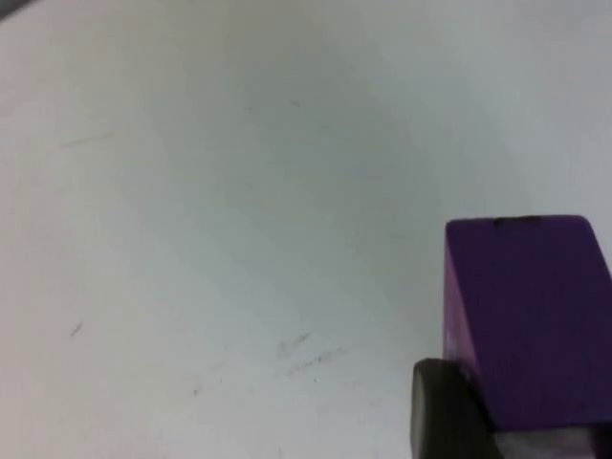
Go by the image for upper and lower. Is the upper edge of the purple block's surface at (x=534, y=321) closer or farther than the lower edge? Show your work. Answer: Normal (right, down, forward): x=-0.11, y=-0.68, z=-0.72
Result: farther
